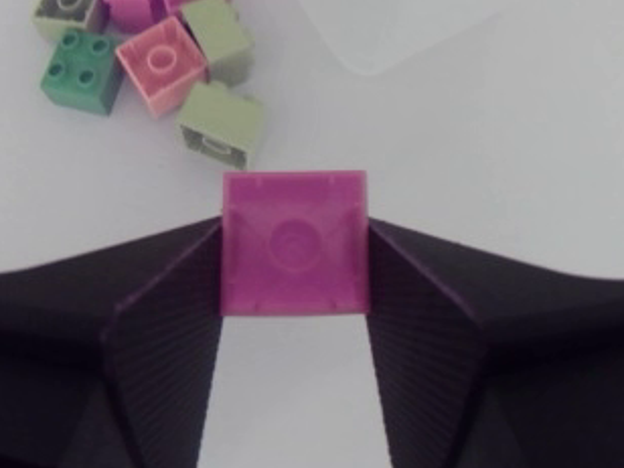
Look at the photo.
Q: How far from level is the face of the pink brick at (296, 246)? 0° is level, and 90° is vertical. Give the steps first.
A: Normal (right, down, forward): [0.02, -0.07, -1.00]
Up: [0.14, -0.16, -0.98]
Result: 9°
